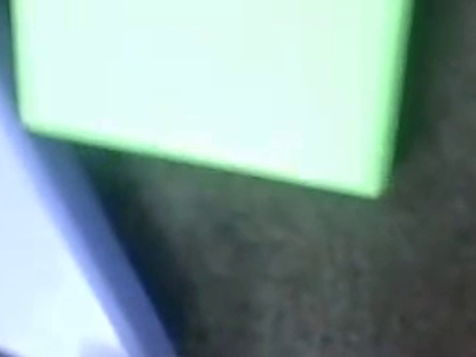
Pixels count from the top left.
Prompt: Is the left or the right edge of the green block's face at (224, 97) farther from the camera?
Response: left

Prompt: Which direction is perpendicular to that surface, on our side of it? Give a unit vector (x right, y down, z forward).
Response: x=-0.27, y=0.20, z=-0.94

